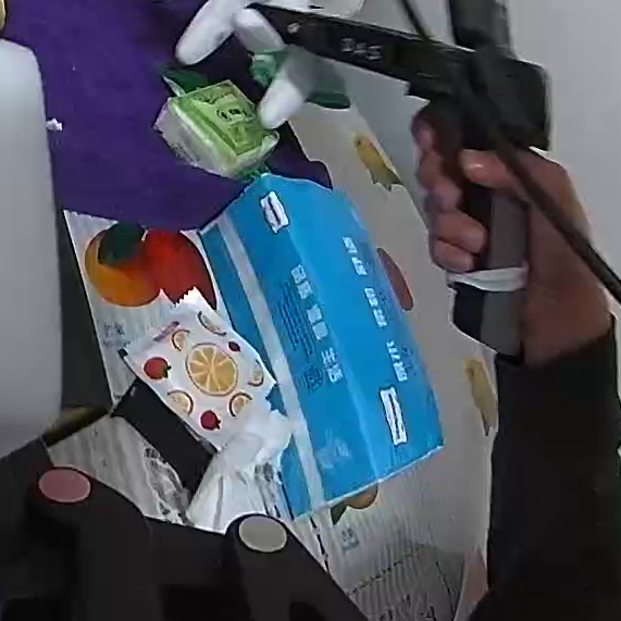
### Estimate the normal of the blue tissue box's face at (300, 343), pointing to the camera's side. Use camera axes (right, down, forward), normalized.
(-0.56, 0.02, -0.83)

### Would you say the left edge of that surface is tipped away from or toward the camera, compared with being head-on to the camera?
Away

